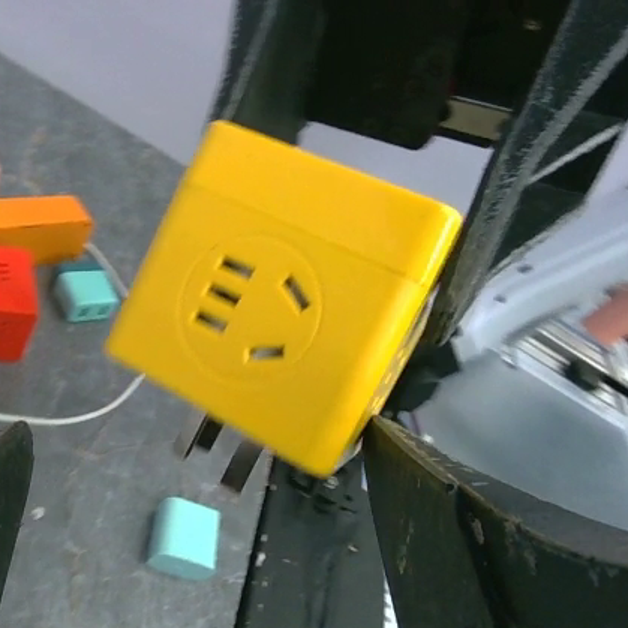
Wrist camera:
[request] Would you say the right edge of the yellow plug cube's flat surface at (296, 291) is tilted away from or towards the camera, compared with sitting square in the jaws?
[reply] Towards
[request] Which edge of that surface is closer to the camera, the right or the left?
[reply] Right
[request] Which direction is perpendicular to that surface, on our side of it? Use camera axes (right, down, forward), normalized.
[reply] x=-0.17, y=-0.12, z=-0.98
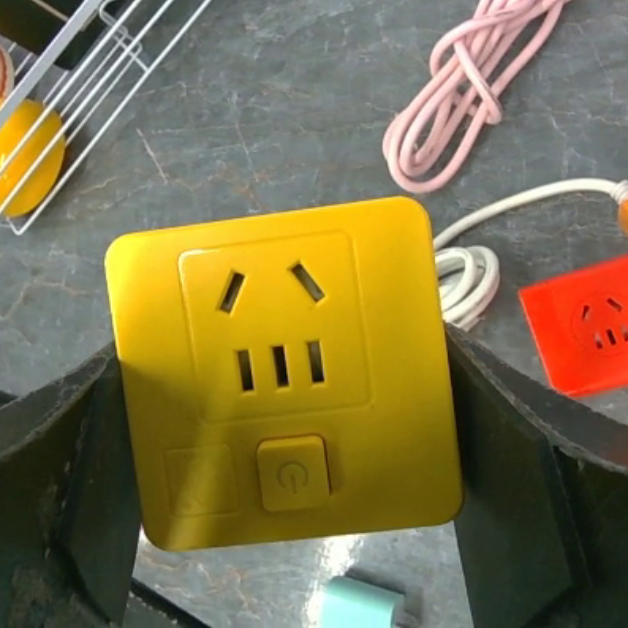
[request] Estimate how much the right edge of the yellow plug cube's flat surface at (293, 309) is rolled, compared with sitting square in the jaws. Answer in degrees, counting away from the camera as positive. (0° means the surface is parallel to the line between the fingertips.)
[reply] -1
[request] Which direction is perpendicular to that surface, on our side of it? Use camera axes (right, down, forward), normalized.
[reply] x=-0.01, y=0.10, z=-0.99
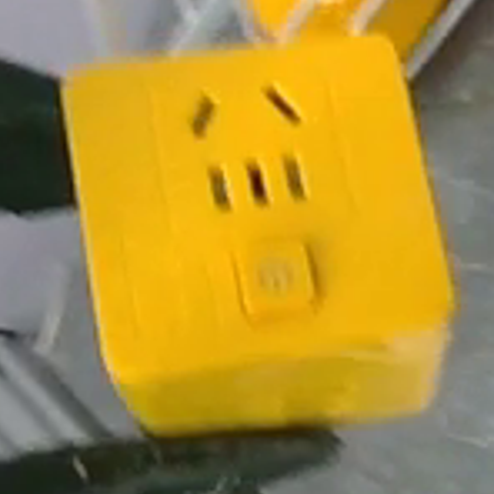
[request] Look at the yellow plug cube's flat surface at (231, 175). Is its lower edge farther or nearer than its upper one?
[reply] Nearer
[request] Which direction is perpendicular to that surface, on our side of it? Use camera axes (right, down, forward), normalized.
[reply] x=-0.08, y=-0.37, z=-0.93
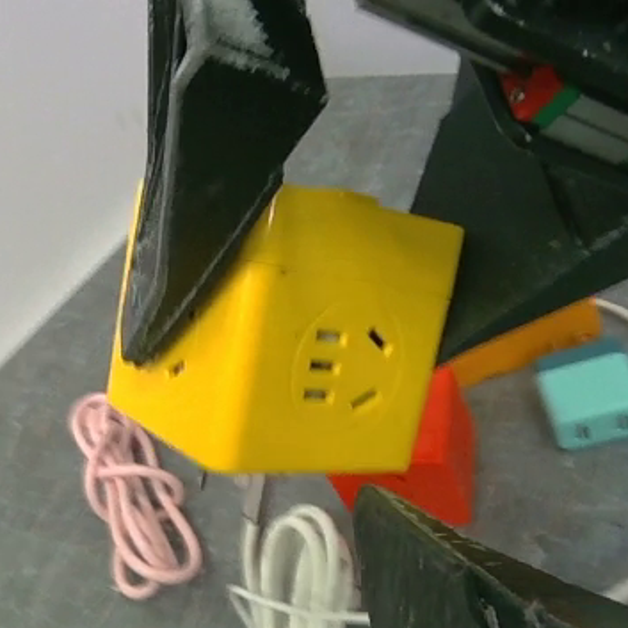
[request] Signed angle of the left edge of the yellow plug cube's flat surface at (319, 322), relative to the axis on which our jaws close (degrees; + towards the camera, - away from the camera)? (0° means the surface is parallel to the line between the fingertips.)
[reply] 24
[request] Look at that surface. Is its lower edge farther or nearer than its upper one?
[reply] Farther
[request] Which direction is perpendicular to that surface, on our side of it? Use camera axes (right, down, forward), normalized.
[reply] x=0.58, y=0.14, z=-0.80
